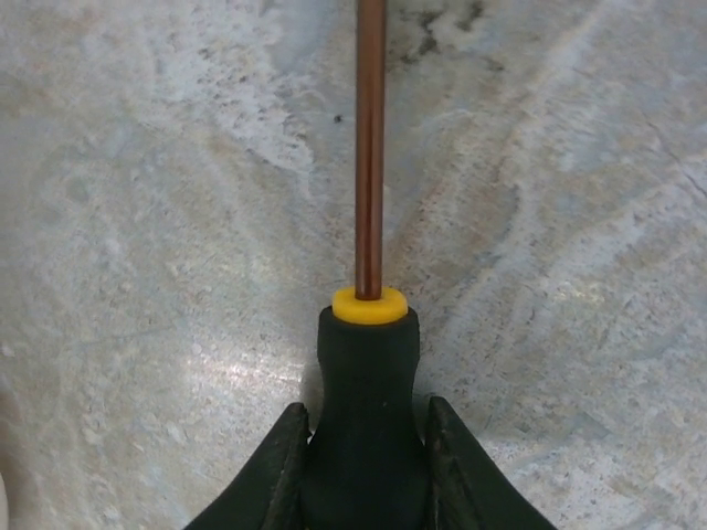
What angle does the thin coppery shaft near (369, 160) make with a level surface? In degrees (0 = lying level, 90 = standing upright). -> 3 degrees.
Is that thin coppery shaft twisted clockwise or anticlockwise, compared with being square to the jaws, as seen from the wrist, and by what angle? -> Clockwise by 1 degree.
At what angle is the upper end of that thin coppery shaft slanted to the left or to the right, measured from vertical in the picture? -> Right by 1 degree.
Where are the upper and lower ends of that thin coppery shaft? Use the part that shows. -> (371, 0) and (366, 299)
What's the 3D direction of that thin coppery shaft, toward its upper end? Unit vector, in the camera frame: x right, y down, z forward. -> [0.01, -0.97, -0.24]
